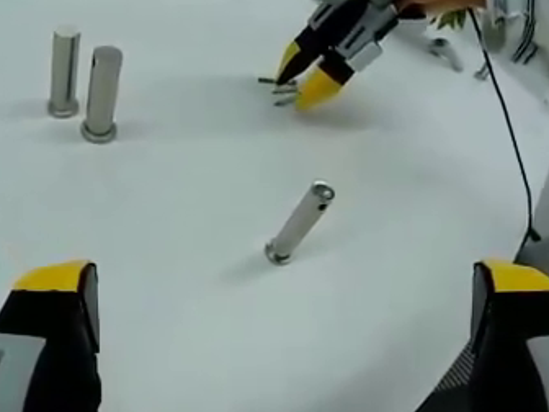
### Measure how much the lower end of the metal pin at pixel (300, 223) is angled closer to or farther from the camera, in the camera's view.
Farther from the camera by 47 degrees.

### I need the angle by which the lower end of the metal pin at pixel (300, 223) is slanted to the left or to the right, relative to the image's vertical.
To the left by 36 degrees.

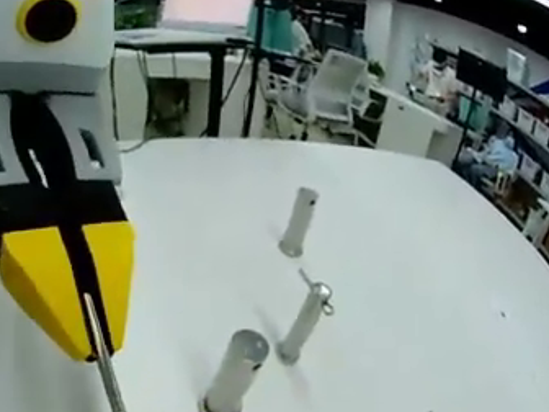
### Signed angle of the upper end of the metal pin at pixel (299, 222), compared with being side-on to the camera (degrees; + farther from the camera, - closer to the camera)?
-27

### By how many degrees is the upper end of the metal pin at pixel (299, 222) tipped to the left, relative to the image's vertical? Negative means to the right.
-18

